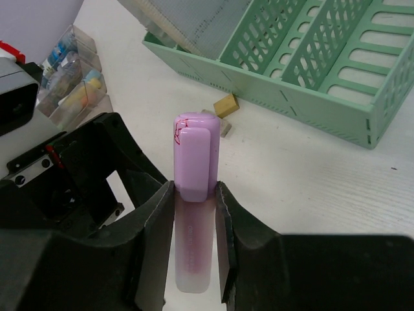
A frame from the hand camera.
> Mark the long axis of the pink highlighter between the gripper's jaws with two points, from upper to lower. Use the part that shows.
[195, 112] and [193, 293]
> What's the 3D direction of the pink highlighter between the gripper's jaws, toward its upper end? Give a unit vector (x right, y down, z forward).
x=0.03, y=-0.92, z=-0.40
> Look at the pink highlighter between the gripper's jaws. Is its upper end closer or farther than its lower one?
closer
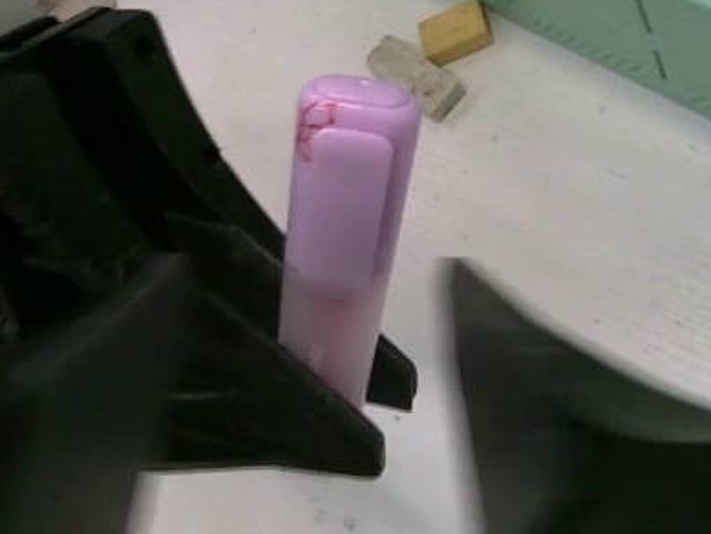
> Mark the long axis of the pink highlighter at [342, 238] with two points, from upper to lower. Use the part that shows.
[362, 77] and [321, 402]
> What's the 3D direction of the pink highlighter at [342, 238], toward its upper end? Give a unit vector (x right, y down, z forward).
x=0.11, y=-0.76, z=-0.64
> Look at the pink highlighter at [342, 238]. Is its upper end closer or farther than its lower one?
closer
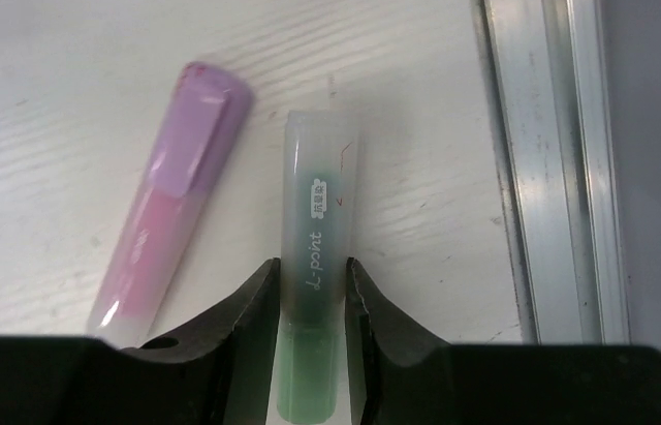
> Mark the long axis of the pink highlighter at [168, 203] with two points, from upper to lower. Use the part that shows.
[221, 69] and [113, 345]
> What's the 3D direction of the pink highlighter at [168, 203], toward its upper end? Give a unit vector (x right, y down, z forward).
x=0.47, y=-0.82, z=-0.32
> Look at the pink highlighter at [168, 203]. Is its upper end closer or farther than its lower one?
closer
